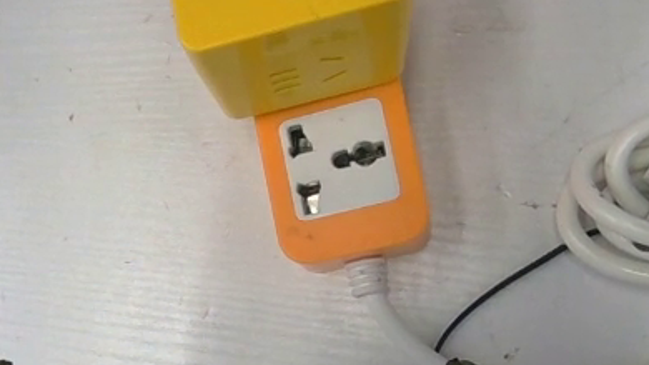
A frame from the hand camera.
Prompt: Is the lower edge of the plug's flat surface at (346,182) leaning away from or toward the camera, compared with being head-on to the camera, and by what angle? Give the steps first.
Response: Normal (right, down, forward): x=-0.12, y=-0.13, z=-0.98
Result: Toward by 8°

